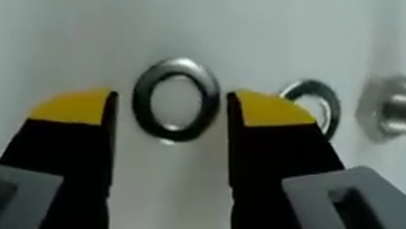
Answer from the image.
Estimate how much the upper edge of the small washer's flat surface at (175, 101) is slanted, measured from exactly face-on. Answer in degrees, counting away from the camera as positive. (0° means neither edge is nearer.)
-8
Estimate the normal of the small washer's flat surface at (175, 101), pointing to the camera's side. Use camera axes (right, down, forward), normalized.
x=0.14, y=0.17, z=-0.98
